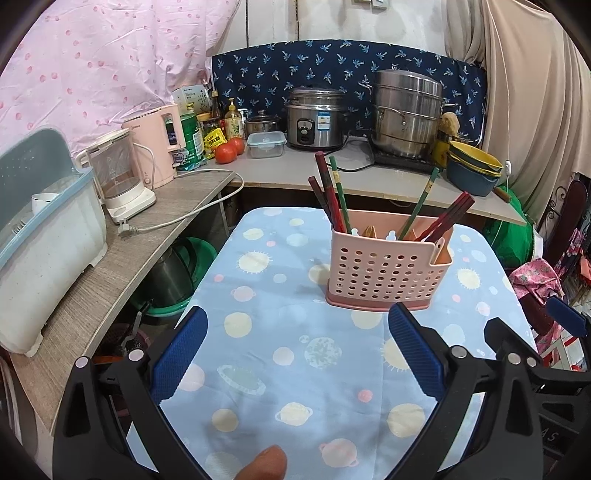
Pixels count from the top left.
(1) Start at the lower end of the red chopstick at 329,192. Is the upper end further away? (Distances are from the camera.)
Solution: No.
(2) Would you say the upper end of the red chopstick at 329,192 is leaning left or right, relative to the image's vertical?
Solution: Left.
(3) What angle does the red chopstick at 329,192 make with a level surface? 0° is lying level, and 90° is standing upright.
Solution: 73°.
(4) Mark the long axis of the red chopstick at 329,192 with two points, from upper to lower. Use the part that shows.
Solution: 317,151 and 341,234
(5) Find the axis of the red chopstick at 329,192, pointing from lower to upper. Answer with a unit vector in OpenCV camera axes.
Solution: [-0.32, -0.69, -0.65]
